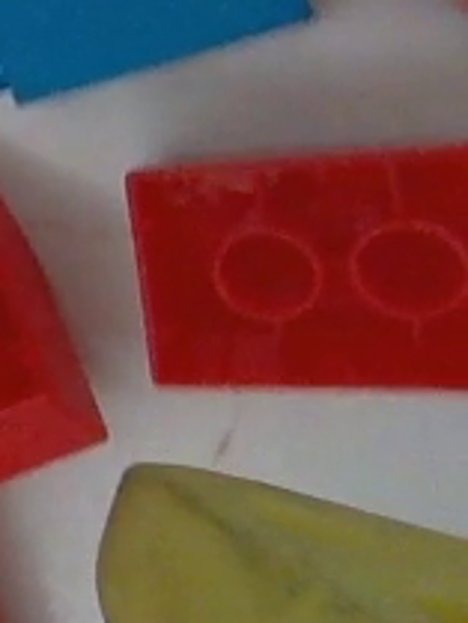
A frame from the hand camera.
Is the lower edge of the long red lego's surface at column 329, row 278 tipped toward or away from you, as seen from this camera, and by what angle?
5 degrees away
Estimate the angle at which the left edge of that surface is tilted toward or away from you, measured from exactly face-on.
2 degrees away
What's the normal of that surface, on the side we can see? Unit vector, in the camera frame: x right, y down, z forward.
[-0.10, 0.11, -0.99]
